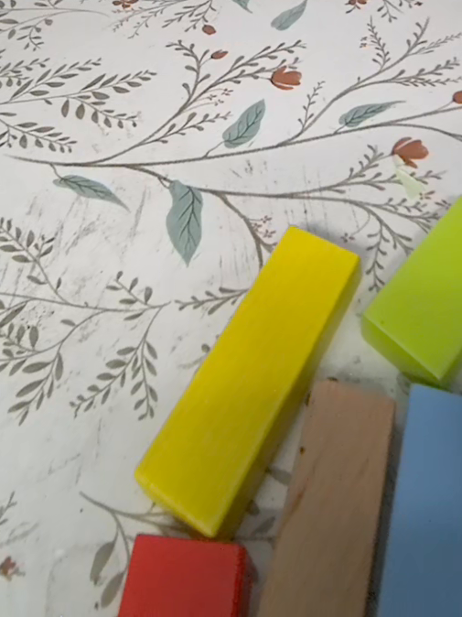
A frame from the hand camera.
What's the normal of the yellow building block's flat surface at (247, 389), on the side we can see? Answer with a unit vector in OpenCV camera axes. x=-0.17, y=-0.51, z=-0.85
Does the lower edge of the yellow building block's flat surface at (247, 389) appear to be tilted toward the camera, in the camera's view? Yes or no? Yes.
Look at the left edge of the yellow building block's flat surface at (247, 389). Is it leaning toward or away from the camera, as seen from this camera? Away from the camera.
